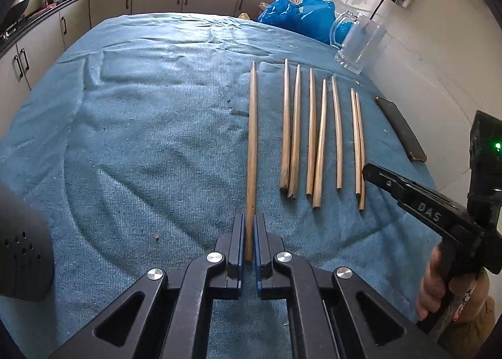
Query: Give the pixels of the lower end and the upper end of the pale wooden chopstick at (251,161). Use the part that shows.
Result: (249,261) and (254,61)
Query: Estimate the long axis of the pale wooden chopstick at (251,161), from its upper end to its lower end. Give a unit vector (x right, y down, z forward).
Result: x=-0.02, y=0.87, z=-0.49
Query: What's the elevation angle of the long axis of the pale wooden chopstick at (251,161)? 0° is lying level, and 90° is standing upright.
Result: 0 degrees
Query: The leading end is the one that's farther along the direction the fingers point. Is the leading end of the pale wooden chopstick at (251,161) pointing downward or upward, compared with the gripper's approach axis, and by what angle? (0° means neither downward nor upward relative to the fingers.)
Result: up by 42 degrees
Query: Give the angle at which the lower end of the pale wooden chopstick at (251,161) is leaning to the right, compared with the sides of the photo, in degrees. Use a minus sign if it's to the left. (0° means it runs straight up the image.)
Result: -1
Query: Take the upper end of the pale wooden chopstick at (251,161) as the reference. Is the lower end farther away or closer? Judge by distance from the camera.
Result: closer
